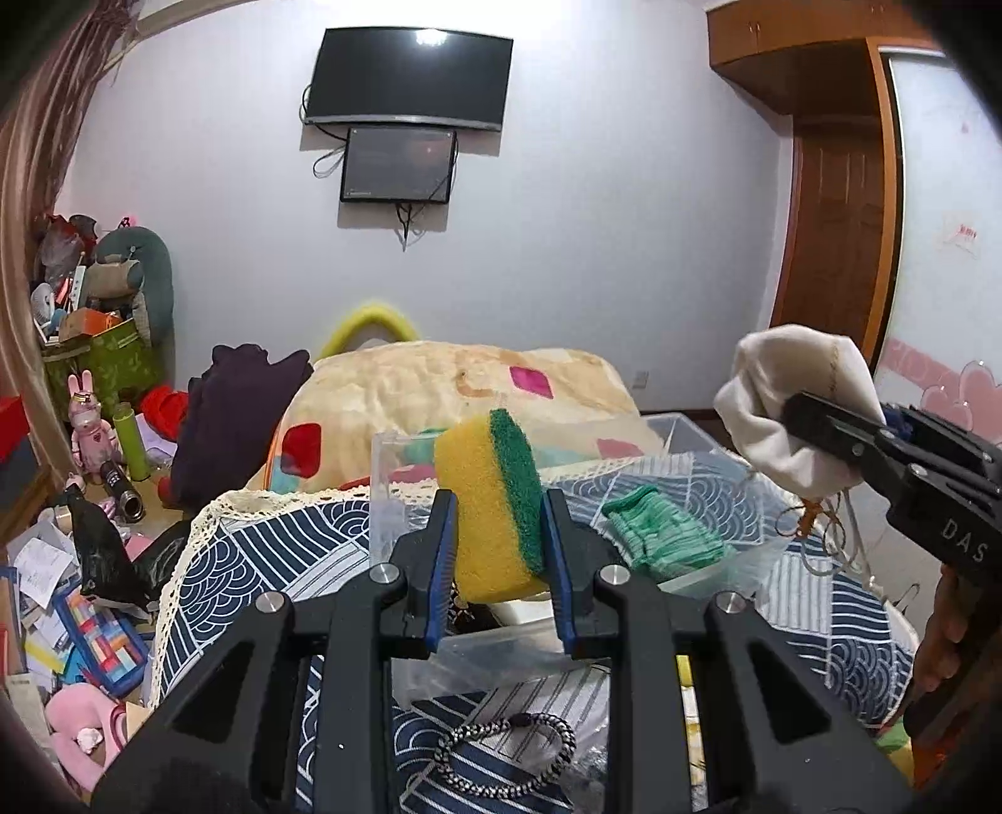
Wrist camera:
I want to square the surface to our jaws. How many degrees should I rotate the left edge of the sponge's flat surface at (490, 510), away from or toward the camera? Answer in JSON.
{"turn": "toward", "degrees": 23}
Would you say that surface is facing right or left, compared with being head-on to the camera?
left
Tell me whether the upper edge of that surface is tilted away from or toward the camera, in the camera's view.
away
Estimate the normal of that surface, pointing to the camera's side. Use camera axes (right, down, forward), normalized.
[-0.38, -0.46, -0.80]
